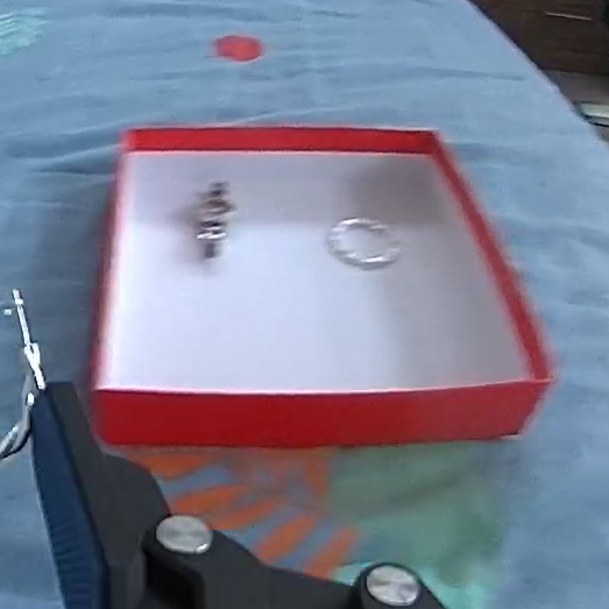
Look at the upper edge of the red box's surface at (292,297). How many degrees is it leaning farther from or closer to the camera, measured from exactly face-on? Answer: 45° farther from the camera
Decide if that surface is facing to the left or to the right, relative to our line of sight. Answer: to the right
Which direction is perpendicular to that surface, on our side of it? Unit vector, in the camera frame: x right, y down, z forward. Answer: [0.15, -0.69, -0.71]
